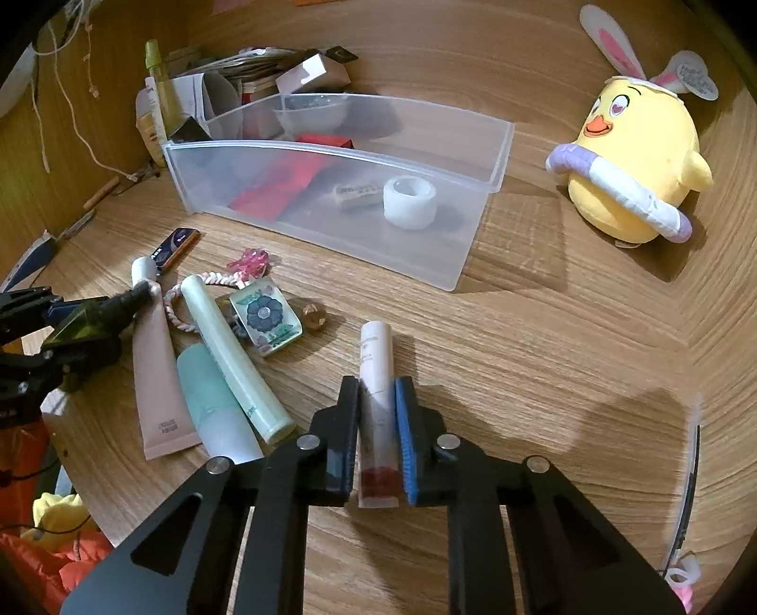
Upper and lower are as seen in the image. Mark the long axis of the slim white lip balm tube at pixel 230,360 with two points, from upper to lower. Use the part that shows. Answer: 189,275 and 281,439
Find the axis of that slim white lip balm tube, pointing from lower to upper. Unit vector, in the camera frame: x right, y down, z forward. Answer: (-0.66, -0.63, 0.41)
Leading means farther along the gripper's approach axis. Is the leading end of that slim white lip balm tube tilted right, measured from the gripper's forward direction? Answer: no
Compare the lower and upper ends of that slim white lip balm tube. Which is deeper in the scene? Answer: upper
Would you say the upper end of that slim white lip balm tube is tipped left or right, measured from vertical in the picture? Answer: left
